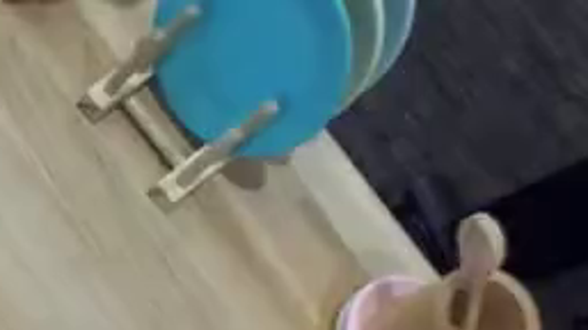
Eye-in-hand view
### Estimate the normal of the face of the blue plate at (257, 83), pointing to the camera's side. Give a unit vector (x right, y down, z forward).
(-0.46, 0.42, -0.78)

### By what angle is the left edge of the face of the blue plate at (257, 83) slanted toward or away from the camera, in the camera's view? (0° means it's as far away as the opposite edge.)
31 degrees away from the camera

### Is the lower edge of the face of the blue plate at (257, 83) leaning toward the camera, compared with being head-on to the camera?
Nope

